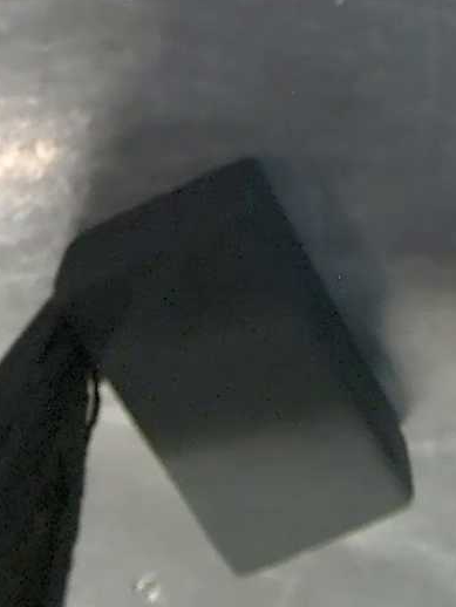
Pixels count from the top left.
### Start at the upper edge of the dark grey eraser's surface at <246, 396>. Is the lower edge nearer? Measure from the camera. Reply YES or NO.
NO

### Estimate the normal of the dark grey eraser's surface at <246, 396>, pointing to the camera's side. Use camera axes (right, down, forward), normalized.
x=-0.03, y=0.66, z=-0.75

